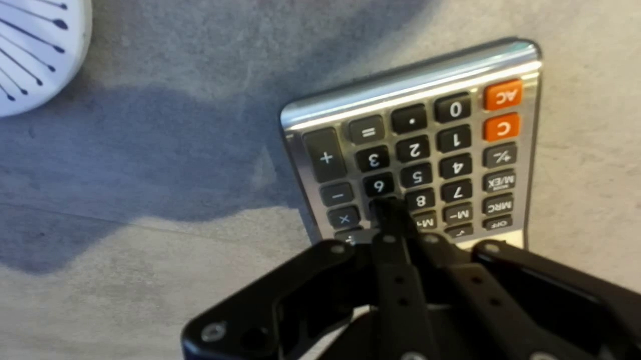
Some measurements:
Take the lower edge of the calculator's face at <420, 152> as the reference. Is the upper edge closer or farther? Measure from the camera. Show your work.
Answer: Normal (right, down, forward): [0.06, 0.57, -0.82]
Result: Closer.
